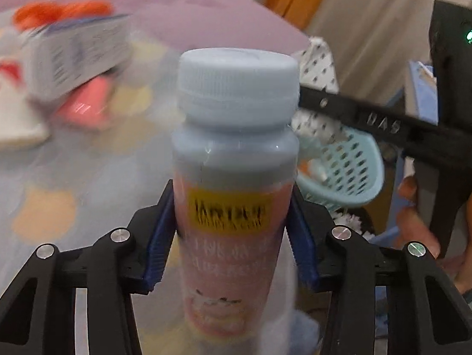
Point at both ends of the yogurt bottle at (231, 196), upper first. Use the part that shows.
(240, 49) and (221, 340)
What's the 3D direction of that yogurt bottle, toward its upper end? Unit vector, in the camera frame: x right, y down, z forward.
(0.06, -0.88, -0.48)
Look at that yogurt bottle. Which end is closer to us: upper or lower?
Upper.
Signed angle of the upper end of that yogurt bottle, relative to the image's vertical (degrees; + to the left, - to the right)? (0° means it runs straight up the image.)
-4
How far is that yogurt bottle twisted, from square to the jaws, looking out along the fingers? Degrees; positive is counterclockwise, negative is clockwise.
-3
